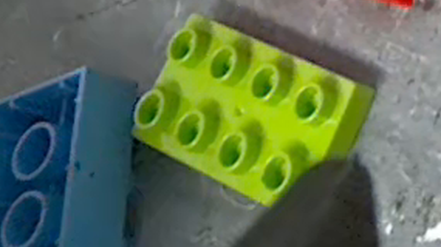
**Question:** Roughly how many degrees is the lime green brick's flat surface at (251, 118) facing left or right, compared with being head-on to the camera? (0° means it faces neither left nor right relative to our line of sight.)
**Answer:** 39 degrees left

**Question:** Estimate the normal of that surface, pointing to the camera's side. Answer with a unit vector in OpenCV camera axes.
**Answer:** x=-0.63, y=-0.21, z=-0.75

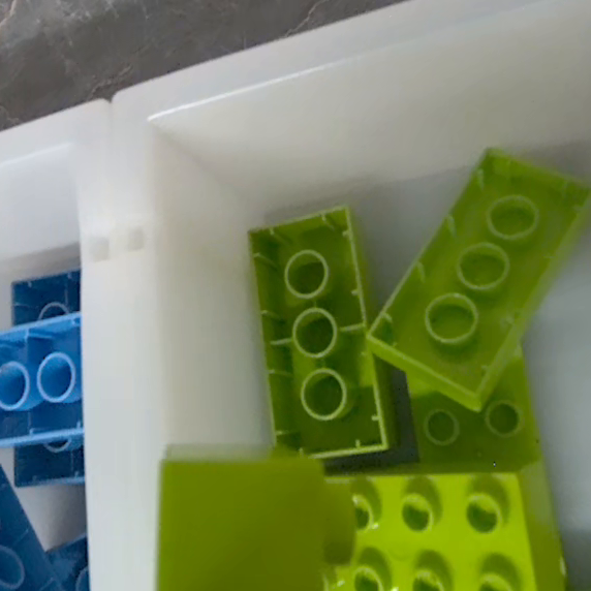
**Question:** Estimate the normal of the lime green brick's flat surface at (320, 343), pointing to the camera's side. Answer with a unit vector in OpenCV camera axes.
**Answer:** x=-0.25, y=-0.11, z=-0.96

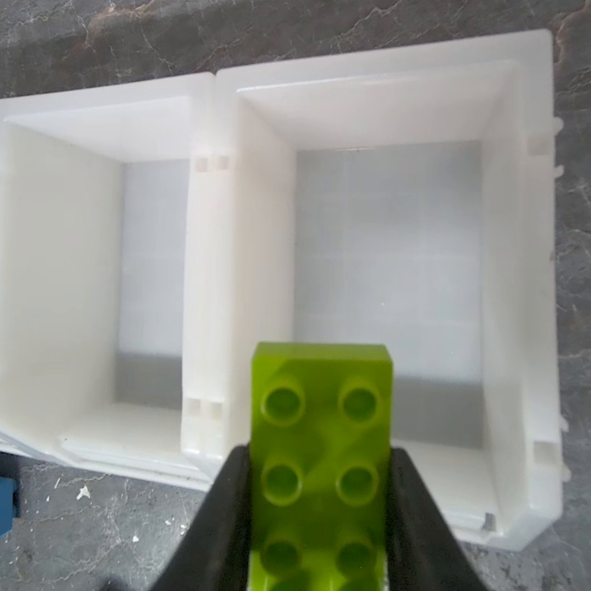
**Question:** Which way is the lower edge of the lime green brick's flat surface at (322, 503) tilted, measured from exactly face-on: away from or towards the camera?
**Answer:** away

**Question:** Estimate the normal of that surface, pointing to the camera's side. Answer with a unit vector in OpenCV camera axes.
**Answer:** x=-0.08, y=0.08, z=-0.99

